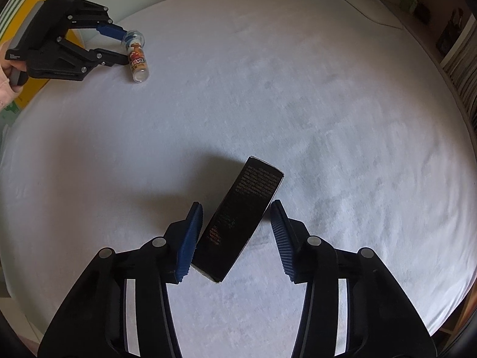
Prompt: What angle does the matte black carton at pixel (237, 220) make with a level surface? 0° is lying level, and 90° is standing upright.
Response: 1 degree

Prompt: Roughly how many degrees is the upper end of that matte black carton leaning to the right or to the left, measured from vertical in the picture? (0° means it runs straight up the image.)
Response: 30 degrees right

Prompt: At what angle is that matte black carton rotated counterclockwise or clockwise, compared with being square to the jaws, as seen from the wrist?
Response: 32 degrees CW

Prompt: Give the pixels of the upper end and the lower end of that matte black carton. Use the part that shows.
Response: (268, 163) and (203, 276)

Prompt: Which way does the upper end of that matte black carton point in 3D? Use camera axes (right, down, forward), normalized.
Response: x=0.48, y=-0.86, z=0.14

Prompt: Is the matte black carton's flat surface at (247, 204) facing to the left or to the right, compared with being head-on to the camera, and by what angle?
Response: 4 degrees left

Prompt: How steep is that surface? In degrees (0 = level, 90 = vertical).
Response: 1 degree

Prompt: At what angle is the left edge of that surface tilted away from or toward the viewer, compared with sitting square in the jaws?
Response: 7 degrees away

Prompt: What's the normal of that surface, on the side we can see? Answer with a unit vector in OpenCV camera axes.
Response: x=-0.11, y=-0.17, z=-0.98

